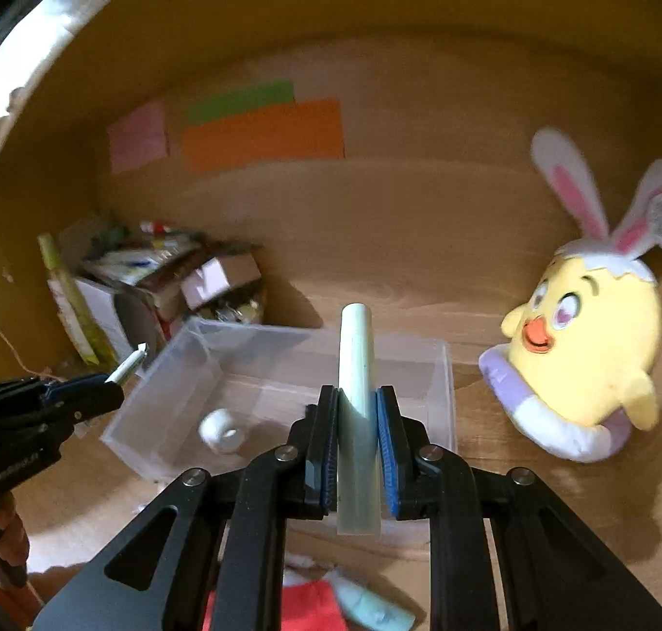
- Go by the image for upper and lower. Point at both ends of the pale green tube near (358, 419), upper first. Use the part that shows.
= (355, 303) and (360, 535)
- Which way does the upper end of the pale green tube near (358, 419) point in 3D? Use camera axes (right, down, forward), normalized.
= x=0.04, y=-0.75, z=0.66
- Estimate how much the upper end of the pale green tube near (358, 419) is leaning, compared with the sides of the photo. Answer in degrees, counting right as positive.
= -1
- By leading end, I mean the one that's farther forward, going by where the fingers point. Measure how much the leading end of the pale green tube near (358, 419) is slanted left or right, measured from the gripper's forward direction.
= 1° left
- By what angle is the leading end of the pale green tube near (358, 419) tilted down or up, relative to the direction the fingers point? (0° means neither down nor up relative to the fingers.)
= 35° up
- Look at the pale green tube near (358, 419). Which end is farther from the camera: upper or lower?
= the upper end
